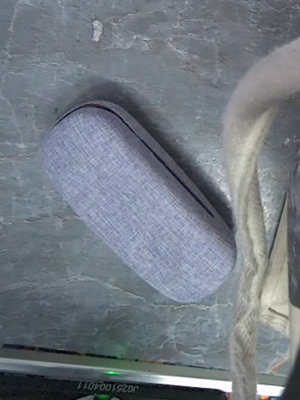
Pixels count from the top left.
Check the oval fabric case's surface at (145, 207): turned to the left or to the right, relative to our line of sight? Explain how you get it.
Normal (right, down, forward): (-0.36, 0.51, -0.78)
Result: left
